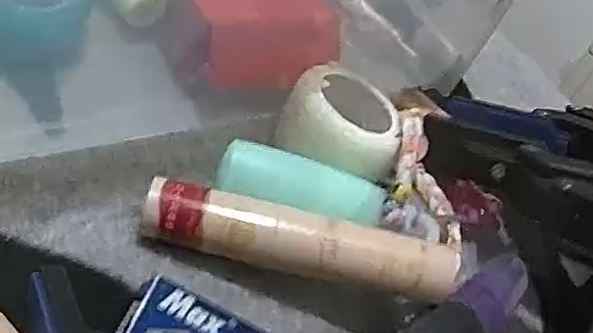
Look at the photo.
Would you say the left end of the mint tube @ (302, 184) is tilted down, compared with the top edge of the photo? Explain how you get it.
Ends: left (219, 160); right (385, 209)
Result: No.
